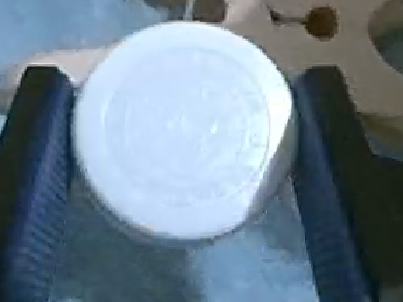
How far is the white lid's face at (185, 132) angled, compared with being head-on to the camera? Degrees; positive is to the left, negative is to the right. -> -6
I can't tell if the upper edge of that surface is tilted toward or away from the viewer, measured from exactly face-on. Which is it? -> Away
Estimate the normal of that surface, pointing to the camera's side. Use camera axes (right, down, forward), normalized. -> x=0.12, y=-0.18, z=-0.98
